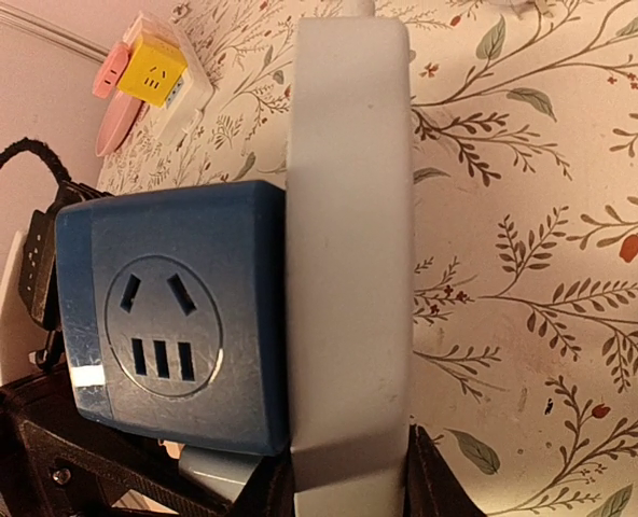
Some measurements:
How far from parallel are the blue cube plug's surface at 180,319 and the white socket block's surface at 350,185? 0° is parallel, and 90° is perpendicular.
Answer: 3°
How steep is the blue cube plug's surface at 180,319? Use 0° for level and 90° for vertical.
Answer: 36°
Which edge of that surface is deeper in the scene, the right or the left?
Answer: The left edge
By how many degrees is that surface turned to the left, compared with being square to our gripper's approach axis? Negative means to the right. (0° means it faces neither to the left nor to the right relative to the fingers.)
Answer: 4
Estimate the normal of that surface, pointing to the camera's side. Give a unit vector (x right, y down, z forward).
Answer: [-0.15, 0.04, -0.99]
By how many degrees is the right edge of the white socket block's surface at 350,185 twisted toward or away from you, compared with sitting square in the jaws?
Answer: 3° toward me
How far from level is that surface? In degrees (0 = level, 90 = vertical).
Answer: 36°
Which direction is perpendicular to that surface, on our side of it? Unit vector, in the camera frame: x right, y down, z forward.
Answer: [-0.13, -0.01, -0.99]
